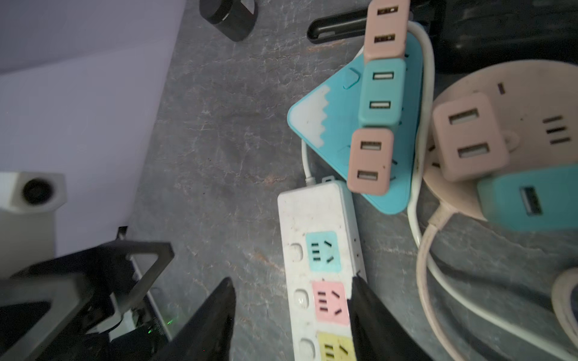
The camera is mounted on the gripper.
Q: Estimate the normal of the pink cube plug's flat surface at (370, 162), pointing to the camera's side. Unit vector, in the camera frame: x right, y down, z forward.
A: (-0.46, -0.07, -0.89)
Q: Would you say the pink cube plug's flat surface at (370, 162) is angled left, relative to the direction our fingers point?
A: Yes
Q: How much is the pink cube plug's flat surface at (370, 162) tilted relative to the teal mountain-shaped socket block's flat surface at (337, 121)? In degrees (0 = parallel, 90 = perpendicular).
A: 3 deg
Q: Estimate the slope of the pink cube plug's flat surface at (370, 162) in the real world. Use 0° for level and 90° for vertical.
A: 7 deg
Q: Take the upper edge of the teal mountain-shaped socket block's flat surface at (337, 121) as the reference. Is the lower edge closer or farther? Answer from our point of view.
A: Closer
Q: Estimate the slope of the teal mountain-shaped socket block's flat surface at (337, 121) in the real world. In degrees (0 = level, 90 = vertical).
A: 9 deg
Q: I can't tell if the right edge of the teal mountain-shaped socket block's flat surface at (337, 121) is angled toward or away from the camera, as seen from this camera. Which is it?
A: Toward the camera
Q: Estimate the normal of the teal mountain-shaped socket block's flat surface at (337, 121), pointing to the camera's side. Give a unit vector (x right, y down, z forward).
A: (-0.44, -0.12, -0.89)
